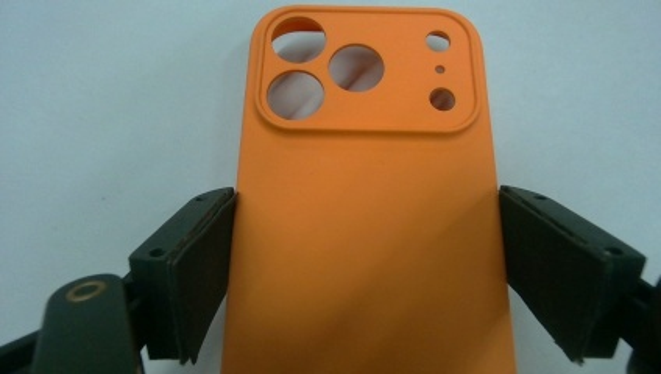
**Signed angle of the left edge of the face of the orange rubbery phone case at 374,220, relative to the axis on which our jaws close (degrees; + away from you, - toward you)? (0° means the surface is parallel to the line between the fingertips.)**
0

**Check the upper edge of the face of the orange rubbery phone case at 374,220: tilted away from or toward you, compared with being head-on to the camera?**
Away from me.

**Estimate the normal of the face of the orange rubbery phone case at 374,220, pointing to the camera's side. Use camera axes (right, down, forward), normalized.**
(0.00, -0.24, -0.97)

